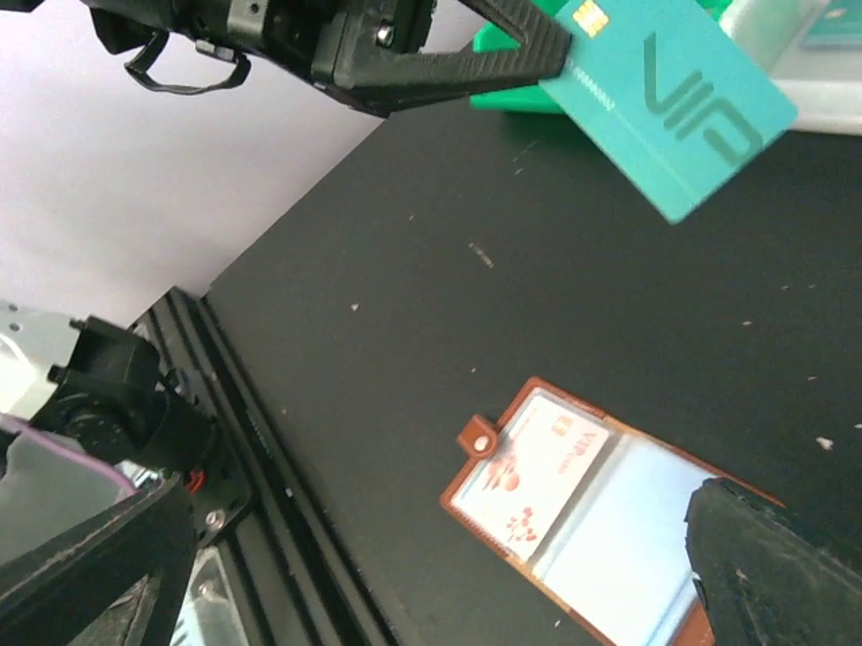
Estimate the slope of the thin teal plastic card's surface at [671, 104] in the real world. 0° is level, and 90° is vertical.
48°

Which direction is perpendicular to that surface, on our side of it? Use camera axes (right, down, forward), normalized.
[-0.21, 0.16, -0.96]

